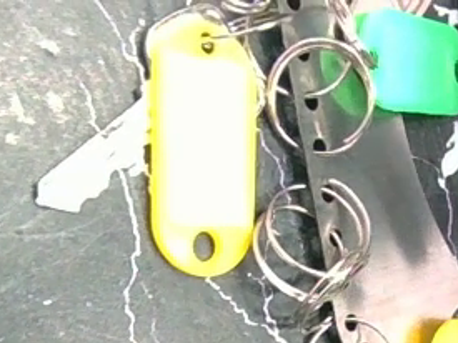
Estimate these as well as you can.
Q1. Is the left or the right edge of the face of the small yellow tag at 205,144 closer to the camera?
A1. The left edge

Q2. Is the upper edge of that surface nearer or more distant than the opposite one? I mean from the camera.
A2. More distant

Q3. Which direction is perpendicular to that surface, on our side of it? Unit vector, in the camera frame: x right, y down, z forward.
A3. (0.47, -0.13, -0.88)

